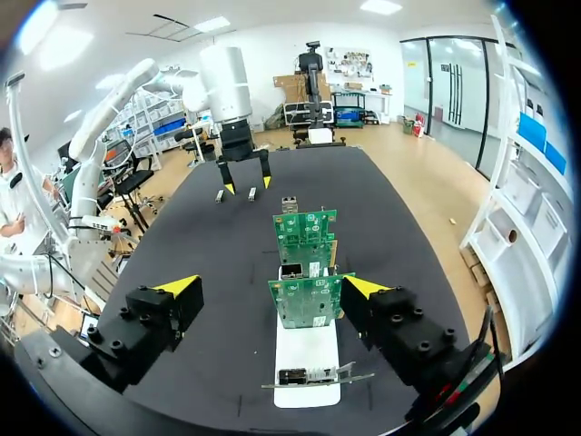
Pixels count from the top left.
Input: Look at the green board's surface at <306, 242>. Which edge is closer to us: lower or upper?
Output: upper
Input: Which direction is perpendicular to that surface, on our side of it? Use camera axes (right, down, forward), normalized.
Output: [0.05, 0.63, -0.78]
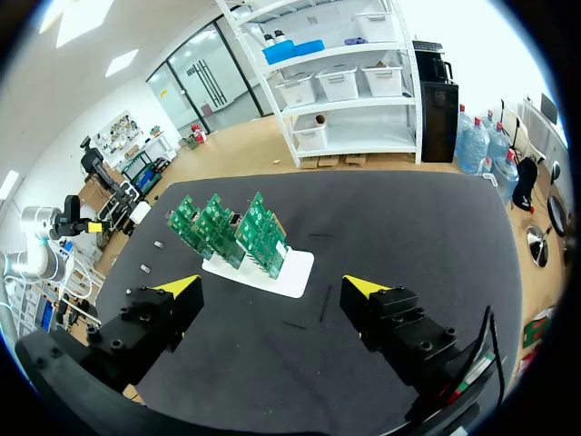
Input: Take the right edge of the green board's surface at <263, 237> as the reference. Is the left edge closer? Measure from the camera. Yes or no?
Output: yes
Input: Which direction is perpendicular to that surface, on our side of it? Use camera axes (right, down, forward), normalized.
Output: [0.90, 0.08, -0.43]
